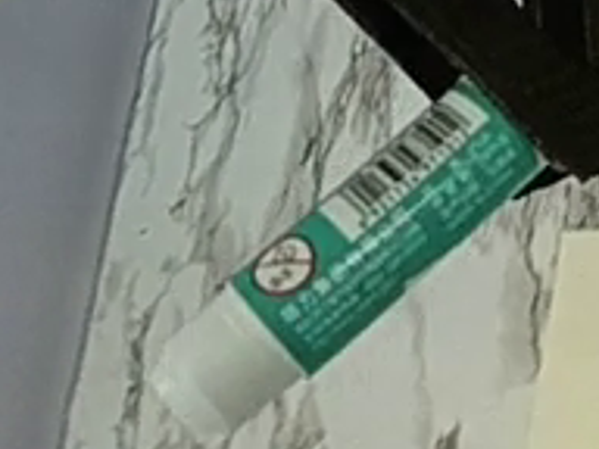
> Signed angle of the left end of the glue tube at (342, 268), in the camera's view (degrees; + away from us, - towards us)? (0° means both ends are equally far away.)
-5
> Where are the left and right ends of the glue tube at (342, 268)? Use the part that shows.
(169, 409) and (510, 121)
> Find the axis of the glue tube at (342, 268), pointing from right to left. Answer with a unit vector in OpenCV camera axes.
x=-0.76, y=0.64, z=-0.08
